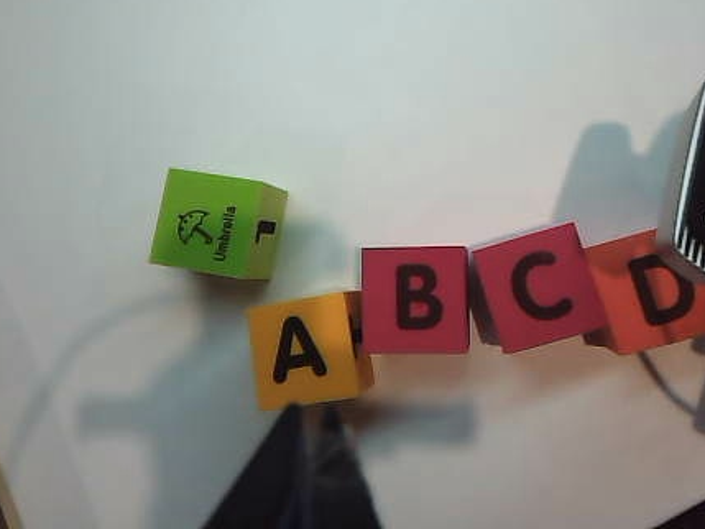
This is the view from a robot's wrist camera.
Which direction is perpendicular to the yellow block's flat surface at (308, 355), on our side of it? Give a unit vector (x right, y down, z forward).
x=-0.20, y=0.05, z=-0.98
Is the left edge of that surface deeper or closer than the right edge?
deeper
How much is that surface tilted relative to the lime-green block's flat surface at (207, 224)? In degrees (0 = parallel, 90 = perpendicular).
4 degrees
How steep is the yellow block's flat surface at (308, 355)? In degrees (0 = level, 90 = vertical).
4 degrees
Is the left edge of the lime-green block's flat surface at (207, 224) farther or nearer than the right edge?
farther
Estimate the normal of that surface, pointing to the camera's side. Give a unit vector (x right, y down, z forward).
x=-0.18, y=-0.02, z=-0.98
